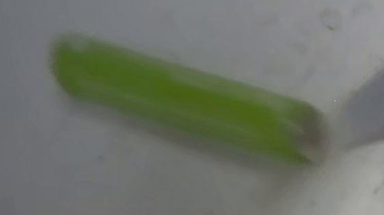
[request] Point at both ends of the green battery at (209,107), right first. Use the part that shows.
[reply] (327,141) and (51,60)
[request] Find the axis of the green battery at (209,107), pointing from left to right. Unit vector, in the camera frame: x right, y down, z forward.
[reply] (0.84, 0.14, -0.52)
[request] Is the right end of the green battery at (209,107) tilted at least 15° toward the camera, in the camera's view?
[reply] yep
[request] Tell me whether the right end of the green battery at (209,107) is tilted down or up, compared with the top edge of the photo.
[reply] down
